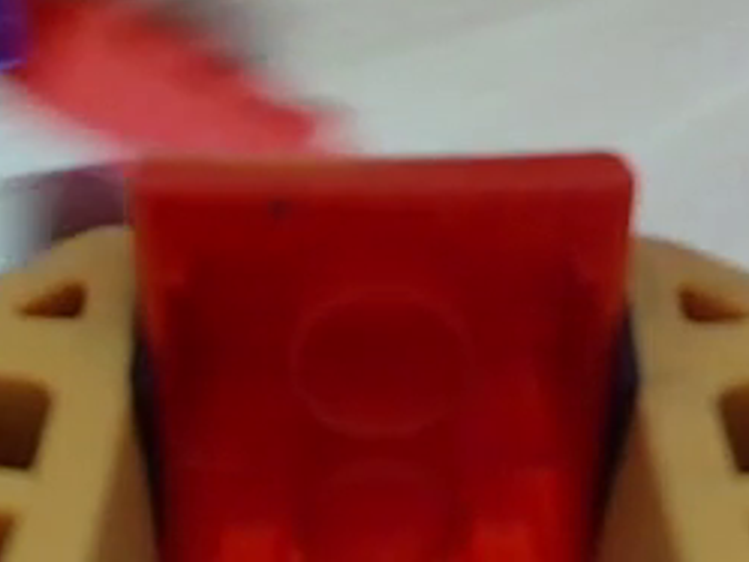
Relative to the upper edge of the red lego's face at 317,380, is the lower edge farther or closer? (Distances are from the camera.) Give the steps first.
Normal (right, down, forward): x=0.03, y=0.36, z=-0.93
Result: Farther.

